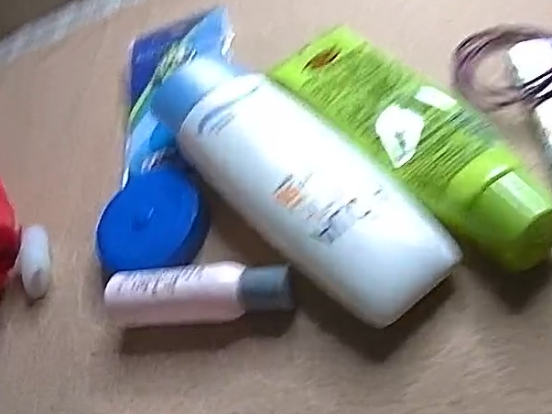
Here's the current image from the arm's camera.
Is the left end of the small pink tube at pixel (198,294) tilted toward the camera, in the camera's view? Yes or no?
No

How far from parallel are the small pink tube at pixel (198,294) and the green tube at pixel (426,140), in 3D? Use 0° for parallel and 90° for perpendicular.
60°

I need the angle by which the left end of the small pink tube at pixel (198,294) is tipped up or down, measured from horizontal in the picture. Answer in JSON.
{"direction": "down", "degrees": 4}

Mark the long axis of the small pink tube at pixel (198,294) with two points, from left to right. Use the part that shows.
(104,302) and (292,287)

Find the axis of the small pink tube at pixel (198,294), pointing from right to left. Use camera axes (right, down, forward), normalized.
x=-0.96, y=0.10, z=0.27

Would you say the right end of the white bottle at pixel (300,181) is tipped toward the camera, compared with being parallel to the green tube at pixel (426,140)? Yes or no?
No

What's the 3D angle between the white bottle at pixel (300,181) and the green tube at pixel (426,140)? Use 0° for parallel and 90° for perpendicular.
17°

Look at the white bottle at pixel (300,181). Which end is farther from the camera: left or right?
Left

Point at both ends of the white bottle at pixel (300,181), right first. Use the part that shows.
(423,300) and (171,69)

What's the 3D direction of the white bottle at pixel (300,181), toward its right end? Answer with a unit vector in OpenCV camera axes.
x=0.60, y=0.59, z=-0.54

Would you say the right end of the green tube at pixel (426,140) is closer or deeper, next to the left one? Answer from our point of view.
Closer

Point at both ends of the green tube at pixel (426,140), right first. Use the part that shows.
(546,255) and (296,37)

